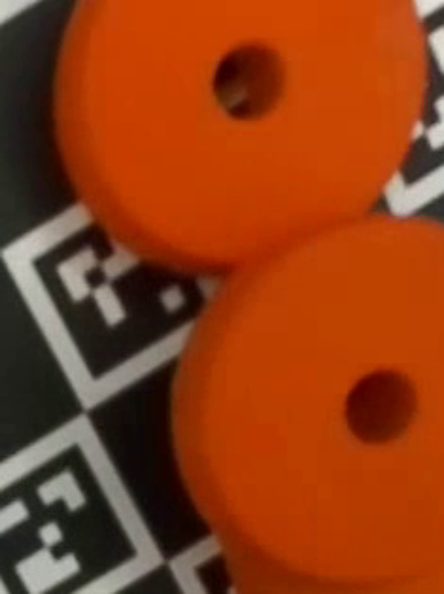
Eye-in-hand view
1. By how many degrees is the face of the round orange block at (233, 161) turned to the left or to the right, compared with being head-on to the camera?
20° to the right
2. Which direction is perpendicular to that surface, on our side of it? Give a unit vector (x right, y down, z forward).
[0.34, -0.02, -0.94]
